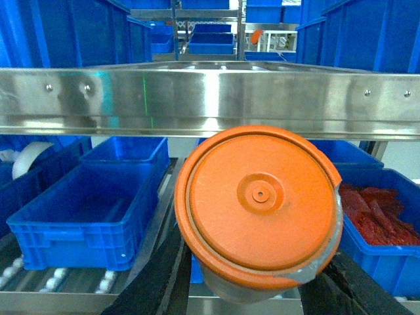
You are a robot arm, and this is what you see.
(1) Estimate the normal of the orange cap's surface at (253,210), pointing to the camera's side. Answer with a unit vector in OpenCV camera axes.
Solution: [-0.01, -0.30, -0.95]
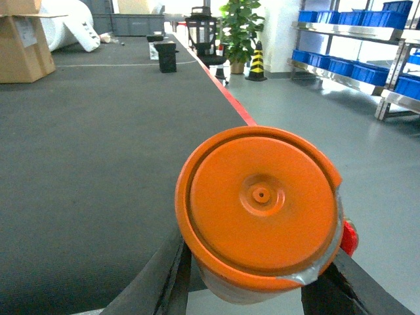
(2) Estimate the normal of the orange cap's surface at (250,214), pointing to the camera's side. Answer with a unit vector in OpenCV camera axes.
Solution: [-0.06, -0.18, -0.98]
